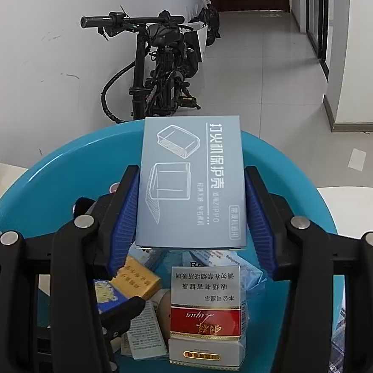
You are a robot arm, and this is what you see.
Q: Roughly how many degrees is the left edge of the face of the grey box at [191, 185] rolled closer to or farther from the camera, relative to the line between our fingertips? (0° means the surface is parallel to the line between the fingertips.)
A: 5 deg farther.
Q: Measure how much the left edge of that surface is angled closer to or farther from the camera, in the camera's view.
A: 4 deg farther.
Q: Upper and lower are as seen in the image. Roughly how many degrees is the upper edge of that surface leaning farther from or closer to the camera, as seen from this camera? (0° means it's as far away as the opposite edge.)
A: 15 deg farther.
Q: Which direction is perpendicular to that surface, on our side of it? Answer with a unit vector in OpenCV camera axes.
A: (-0.09, -0.26, -0.96)
